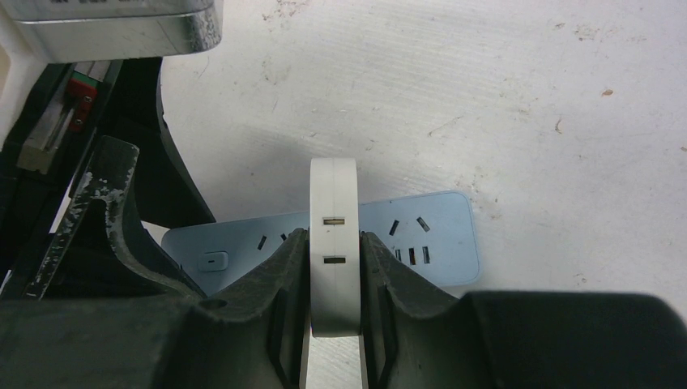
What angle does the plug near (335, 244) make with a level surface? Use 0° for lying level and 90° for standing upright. 1°
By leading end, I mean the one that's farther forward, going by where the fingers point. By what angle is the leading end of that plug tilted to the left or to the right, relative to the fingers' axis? 0°
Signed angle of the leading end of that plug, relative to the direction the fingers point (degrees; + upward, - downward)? 30
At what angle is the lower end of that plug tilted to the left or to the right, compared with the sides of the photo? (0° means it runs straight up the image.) 0°
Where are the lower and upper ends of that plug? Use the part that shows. (334, 336) and (336, 158)
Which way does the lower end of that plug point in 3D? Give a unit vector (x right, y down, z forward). x=-0.01, y=0.99, z=-0.17
